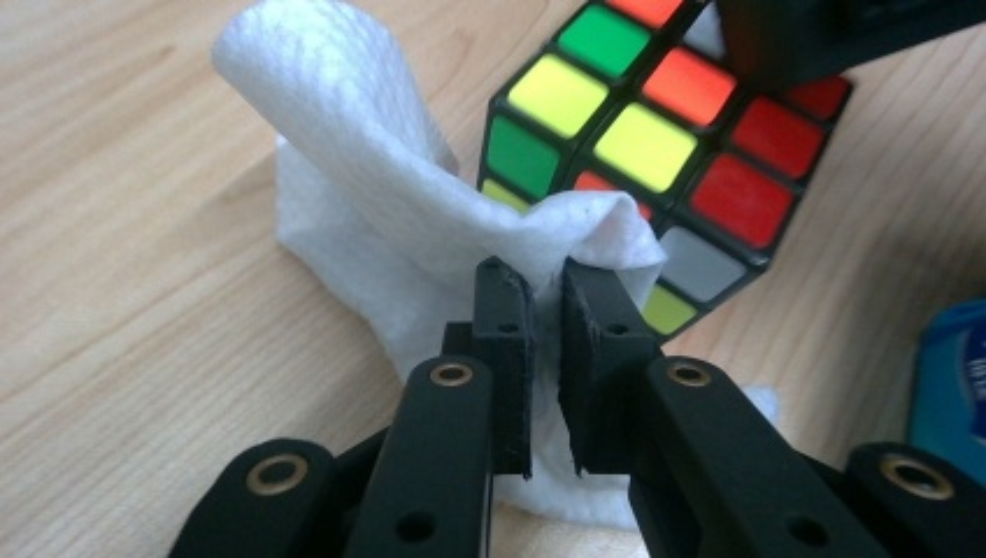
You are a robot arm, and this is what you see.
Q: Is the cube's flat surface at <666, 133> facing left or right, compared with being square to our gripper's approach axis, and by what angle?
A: right by 7 degrees
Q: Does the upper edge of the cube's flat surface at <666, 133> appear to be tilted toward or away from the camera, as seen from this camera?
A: away from the camera
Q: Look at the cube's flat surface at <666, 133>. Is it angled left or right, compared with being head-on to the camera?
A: right
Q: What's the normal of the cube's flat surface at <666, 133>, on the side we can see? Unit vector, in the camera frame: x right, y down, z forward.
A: [0.10, -0.40, -0.91]
